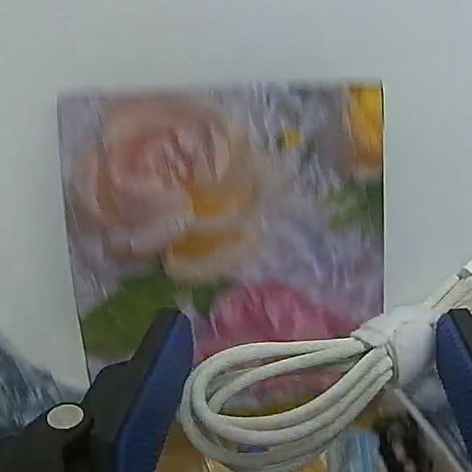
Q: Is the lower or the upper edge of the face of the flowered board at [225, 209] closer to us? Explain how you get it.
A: Normal (right, down, forward): (0.06, 0.21, -0.98)
Result: Upper.
